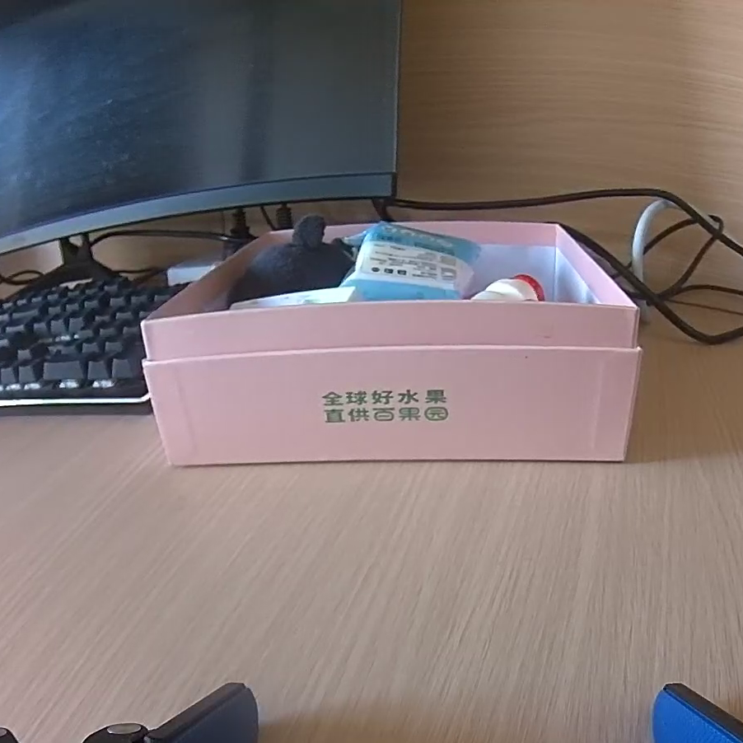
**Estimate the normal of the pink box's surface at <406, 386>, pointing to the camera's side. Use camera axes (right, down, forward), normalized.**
[-0.12, 0.36, -0.93]

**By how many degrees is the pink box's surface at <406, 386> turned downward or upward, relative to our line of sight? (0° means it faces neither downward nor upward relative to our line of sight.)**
22° down

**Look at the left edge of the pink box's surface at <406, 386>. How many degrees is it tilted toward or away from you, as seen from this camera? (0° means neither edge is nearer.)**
4° away

